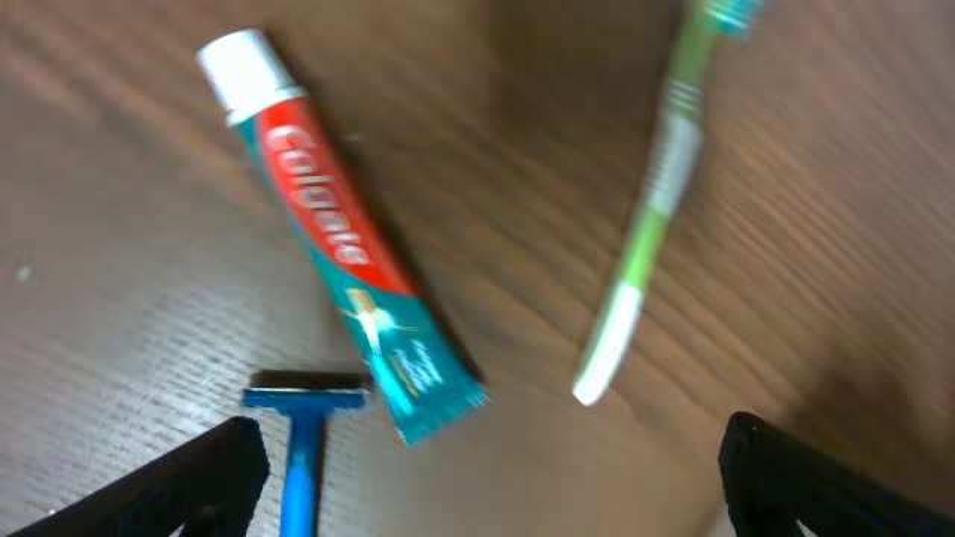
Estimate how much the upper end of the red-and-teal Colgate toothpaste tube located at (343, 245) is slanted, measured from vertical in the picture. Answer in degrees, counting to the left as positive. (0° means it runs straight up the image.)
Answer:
29
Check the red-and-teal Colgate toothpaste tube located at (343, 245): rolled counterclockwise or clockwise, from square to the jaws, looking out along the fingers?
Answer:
CCW
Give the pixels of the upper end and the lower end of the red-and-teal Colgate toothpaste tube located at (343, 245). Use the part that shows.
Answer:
(227, 34) and (445, 427)
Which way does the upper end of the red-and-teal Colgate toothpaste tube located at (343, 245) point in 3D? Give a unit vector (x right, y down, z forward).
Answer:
(-0.41, -0.87, -0.28)
